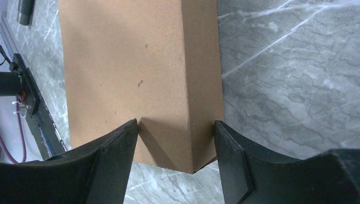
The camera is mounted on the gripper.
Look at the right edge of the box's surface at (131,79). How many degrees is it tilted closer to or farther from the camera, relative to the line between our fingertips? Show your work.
Normal (right, down, forward): [-0.58, 0.06, -0.81]
Line between the fingertips: [1.00, 0.00, -0.02]
Result: Closer to the camera by 34°
